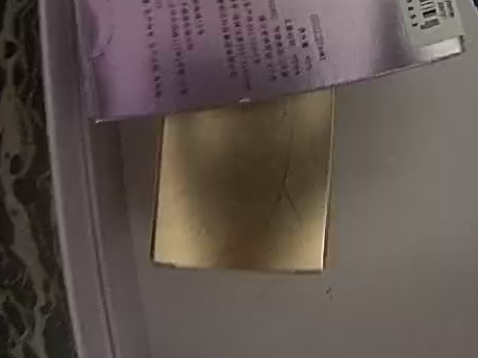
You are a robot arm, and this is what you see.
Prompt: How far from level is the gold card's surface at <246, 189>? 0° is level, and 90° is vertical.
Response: 2°

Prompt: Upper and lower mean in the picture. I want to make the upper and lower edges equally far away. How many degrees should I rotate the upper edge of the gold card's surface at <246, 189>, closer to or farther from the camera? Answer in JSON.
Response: {"turn": "farther", "degrees": 10}

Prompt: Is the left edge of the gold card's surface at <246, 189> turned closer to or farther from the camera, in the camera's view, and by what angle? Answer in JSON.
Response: {"direction": "farther", "degrees": 1}

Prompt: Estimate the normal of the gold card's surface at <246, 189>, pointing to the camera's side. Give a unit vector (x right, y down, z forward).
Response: [-0.04, 0.16, -0.99]

